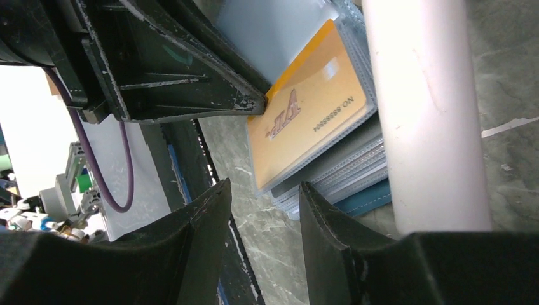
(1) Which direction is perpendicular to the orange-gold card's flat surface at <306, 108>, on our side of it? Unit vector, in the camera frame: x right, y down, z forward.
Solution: x=-0.81, y=-0.11, z=-0.58
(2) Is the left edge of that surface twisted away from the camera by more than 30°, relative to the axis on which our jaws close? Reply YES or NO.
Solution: YES
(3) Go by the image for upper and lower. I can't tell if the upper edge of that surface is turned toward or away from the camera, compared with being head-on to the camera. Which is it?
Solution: away from the camera
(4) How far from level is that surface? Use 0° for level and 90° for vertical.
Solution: 19°
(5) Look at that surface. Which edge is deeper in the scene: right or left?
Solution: the left edge
